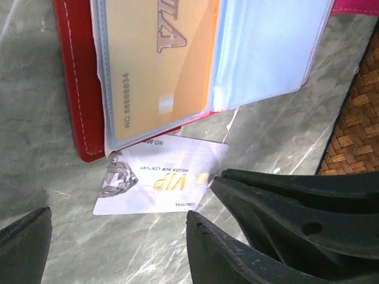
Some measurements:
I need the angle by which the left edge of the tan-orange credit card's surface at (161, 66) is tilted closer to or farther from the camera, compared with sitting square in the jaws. 32° closer to the camera.
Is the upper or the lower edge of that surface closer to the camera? The upper edge.
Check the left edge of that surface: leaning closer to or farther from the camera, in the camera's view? Closer to the camera.
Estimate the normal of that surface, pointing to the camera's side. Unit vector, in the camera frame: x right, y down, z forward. (0.65, 0.45, -0.62)
